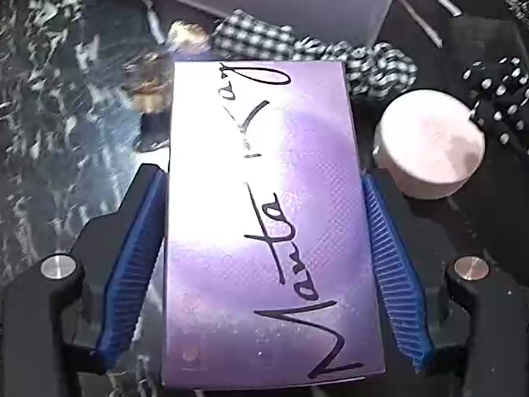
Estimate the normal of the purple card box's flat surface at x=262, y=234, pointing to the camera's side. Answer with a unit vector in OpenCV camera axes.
(0.09, -0.32, -0.94)
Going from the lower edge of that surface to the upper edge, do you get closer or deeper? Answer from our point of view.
deeper
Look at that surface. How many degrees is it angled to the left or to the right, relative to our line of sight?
to the right by 5 deg
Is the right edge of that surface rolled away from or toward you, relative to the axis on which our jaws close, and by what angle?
away from me by 4 deg
